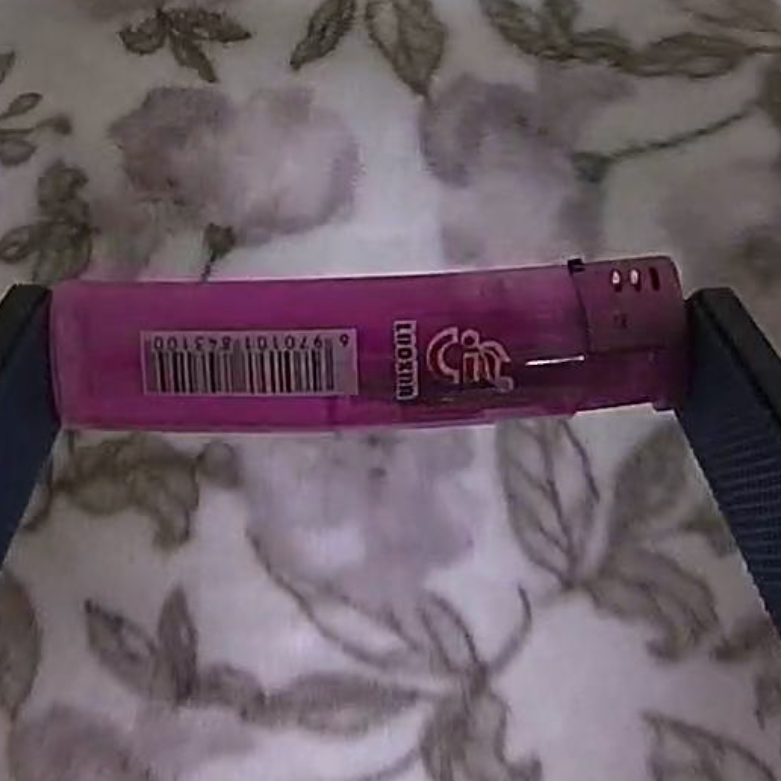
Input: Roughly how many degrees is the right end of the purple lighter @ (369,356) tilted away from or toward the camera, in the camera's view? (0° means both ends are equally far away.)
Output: away by 1°
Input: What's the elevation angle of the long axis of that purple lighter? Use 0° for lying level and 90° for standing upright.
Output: 1°
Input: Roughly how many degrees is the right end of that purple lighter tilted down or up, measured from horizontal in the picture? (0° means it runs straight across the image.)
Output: up by 3°
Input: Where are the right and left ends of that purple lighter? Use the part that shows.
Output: (686,326) and (50,361)
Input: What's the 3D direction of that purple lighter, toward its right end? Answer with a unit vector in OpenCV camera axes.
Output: (1.00, -0.06, 0.04)
